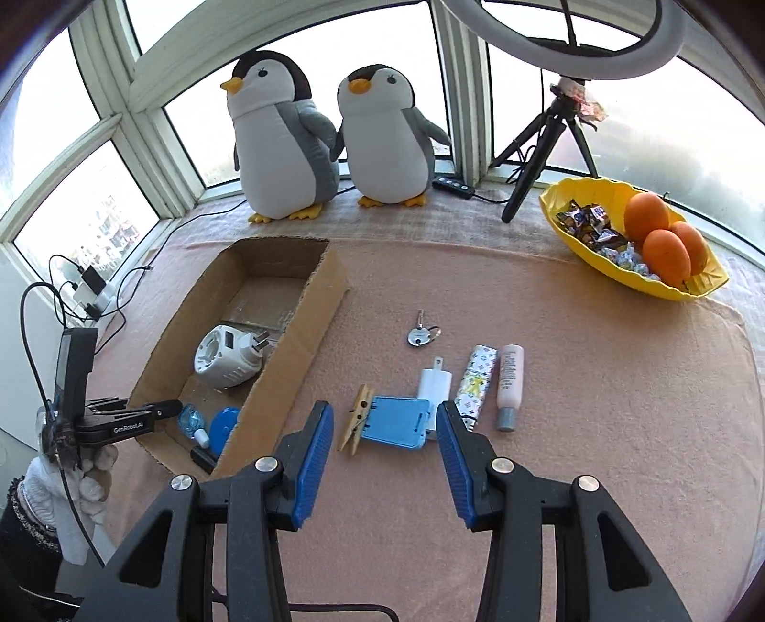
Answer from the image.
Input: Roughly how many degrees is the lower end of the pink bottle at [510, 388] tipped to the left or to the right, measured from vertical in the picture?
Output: to the left by 5°
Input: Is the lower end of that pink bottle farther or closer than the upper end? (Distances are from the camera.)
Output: closer
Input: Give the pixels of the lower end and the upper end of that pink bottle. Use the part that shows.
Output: [505, 432] and [513, 344]
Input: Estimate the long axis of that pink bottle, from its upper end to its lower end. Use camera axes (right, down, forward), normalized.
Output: (-0.23, 0.85, -0.48)
